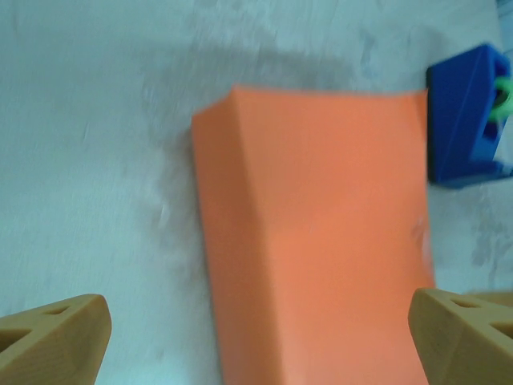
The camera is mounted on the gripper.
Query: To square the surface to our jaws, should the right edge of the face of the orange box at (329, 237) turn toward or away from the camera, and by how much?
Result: Turn it 29° toward the camera
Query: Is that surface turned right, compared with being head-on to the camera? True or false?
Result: True
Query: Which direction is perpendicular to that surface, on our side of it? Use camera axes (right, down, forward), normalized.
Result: (0.50, -0.09, -0.86)
